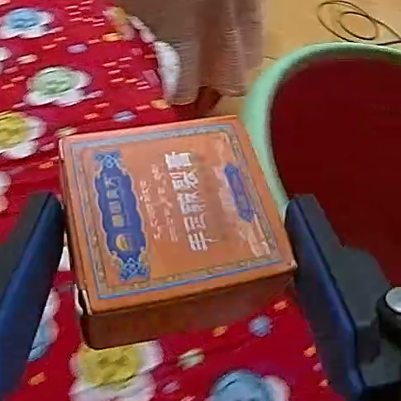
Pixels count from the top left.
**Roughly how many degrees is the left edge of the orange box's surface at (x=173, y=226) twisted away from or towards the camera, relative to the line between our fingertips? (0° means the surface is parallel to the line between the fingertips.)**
5 degrees towards.

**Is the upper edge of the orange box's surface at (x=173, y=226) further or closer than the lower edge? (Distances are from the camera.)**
Further.

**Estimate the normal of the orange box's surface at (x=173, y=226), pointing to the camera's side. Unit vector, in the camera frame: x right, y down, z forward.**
(0.14, -0.47, -0.87)

